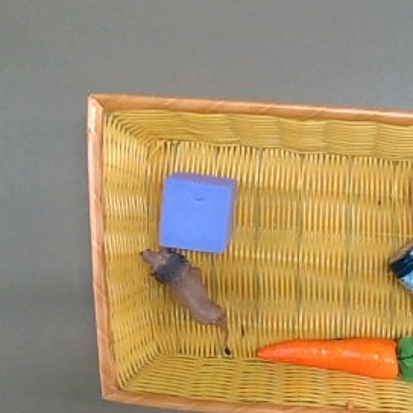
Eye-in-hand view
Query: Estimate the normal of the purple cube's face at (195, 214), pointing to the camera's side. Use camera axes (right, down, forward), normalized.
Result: x=-0.18, y=0.06, z=-0.98
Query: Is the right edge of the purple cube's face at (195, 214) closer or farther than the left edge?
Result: closer
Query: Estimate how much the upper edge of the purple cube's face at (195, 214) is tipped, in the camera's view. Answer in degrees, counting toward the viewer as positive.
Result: 4
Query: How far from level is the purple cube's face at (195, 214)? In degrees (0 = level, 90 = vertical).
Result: 3°
